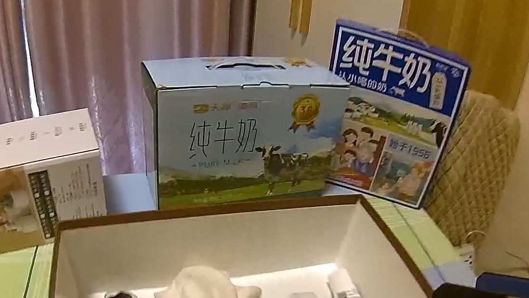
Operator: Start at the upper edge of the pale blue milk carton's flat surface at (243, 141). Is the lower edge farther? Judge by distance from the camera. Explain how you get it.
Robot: Normal (right, down, forward): [0.42, 0.49, -0.77]
Result: yep
